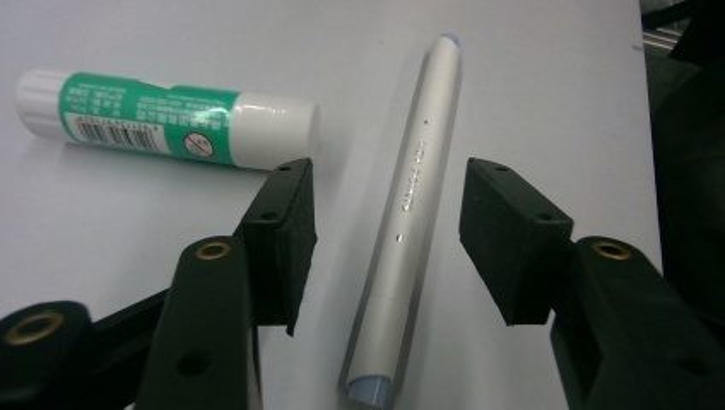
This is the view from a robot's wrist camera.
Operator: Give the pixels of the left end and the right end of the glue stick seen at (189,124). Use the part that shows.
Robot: (17,99) and (315,141)
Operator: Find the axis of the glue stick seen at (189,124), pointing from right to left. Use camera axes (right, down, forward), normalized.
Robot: [-0.99, -0.14, 0.00]
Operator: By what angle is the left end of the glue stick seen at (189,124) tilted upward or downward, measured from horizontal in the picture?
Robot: up by 8 degrees
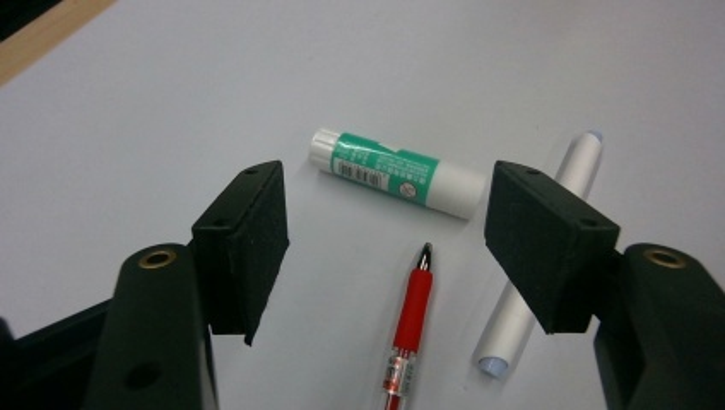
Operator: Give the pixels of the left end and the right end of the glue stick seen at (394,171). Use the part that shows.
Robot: (310,146) and (481,197)
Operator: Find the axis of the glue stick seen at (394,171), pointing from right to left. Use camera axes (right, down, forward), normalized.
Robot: [-0.91, -0.31, 0.28]
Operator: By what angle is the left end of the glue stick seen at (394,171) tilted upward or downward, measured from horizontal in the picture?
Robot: up by 17 degrees
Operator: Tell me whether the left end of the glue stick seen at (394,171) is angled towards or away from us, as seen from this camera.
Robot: away
